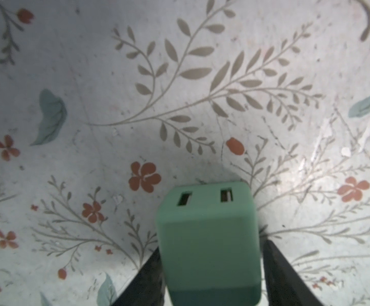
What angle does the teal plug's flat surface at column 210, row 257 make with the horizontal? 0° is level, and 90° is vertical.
5°.
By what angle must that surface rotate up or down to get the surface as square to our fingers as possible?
Turn it down by 15°.
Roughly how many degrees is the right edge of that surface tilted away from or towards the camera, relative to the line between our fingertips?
Towards the camera by 3°.
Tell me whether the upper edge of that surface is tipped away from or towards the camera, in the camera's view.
Towards the camera.
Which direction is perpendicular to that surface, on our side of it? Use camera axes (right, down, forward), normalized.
(-0.21, 0.19, -0.96)
